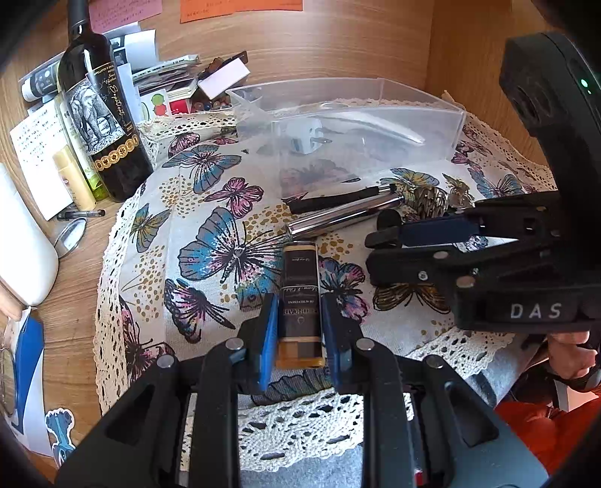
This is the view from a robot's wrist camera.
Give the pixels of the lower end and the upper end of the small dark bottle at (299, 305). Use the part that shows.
(299, 369) and (299, 241)
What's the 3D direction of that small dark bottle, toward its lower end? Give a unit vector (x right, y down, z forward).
x=0.00, y=0.77, z=-0.63
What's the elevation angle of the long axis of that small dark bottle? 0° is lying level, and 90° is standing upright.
1°
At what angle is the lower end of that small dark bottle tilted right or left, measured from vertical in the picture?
0°
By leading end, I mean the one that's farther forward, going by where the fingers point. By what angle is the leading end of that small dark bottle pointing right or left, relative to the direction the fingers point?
0°
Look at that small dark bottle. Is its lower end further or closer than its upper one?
Closer
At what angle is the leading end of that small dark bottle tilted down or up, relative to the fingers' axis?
Up by 35°
